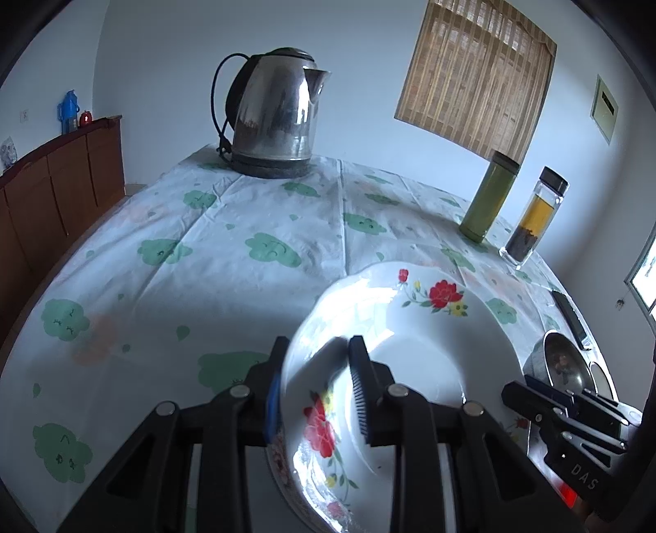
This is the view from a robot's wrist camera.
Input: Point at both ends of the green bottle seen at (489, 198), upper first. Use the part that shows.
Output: (508, 157) and (467, 238)
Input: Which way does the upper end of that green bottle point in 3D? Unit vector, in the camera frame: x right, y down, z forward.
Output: [0.25, -0.77, -0.59]
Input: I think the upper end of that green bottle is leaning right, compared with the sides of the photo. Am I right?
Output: Yep
